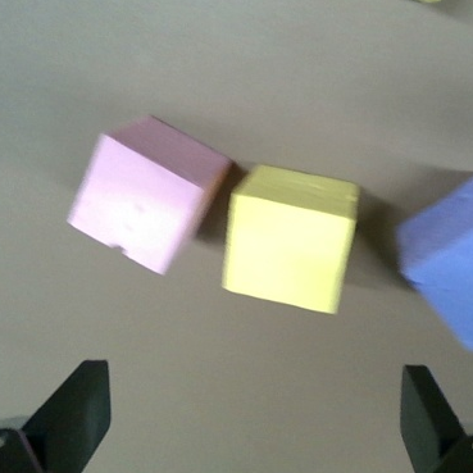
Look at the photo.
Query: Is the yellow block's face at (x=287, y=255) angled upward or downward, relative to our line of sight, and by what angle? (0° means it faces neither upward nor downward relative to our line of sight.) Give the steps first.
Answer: Normal (right, down, forward): x=-0.27, y=0.39, z=-0.88
Result: downward by 26 degrees
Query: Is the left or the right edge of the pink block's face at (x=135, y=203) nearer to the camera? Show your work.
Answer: Normal (right, down, forward): x=-0.25, y=0.38, z=-0.89
Result: the right edge
